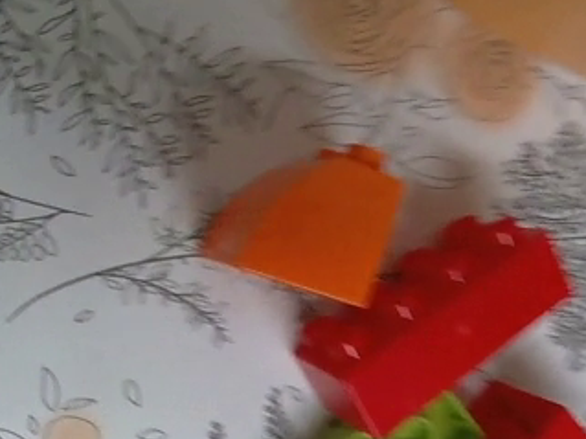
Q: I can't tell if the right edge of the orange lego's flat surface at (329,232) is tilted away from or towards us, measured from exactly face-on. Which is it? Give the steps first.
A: Normal (right, down, forward): [0.35, 0.01, -0.94]
Result: away
